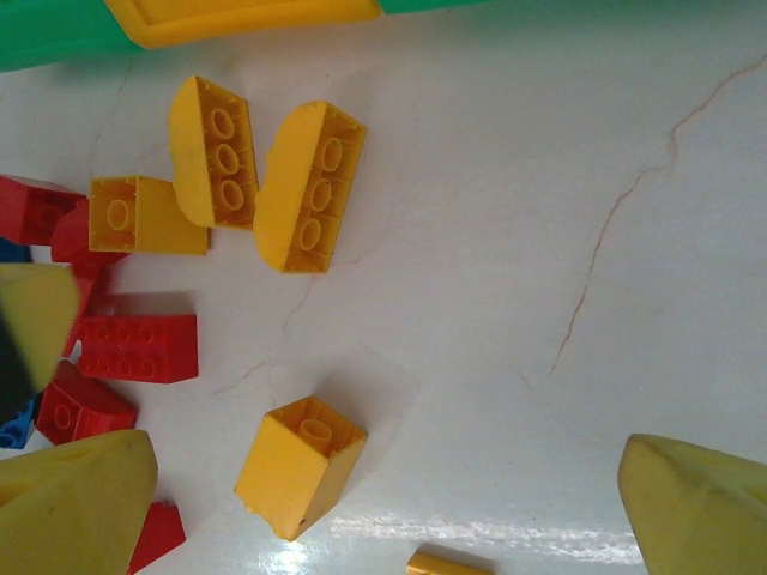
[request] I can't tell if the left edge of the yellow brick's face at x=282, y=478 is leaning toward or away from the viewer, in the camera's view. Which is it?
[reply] Away from the viewer
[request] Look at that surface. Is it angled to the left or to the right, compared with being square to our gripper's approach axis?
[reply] To the left
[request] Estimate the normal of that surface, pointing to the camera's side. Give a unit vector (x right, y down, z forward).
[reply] x=-0.41, y=0.00, z=-0.91
